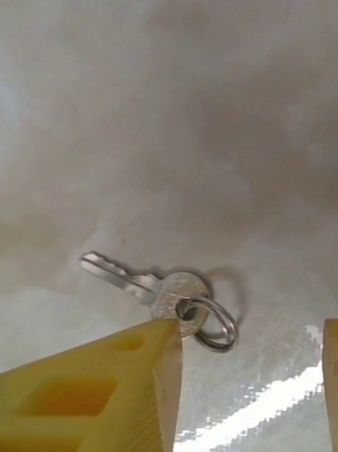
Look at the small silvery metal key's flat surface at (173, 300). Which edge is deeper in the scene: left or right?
Left
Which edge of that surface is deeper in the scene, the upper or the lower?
Lower
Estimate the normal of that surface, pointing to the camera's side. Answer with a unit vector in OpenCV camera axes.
x=-0.32, y=0.27, z=-0.91
